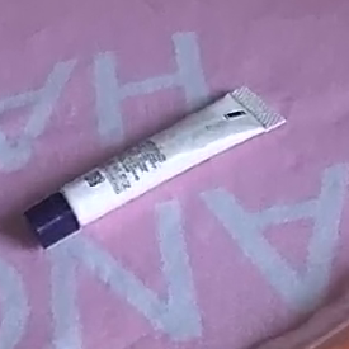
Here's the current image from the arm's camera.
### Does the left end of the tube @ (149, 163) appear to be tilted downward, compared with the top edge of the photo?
Yep

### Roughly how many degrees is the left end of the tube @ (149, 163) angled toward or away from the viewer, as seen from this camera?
18 deg toward

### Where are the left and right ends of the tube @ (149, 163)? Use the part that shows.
(30, 233) and (269, 98)

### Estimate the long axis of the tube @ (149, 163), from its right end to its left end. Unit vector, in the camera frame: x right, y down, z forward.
[-0.82, 0.48, -0.32]

